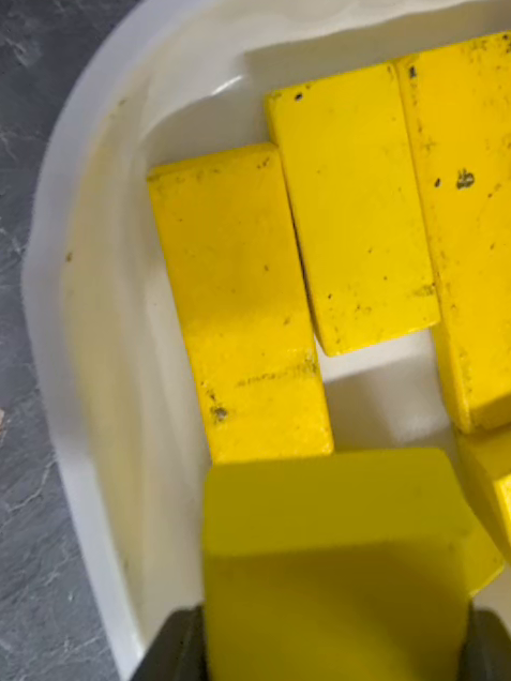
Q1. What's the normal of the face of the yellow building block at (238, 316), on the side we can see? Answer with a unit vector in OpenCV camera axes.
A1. [0.11, 0.31, -0.94]

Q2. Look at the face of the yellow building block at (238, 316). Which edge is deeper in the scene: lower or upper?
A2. The lower edge.

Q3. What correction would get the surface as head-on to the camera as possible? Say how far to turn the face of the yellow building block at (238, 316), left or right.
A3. Turn it 5° left.

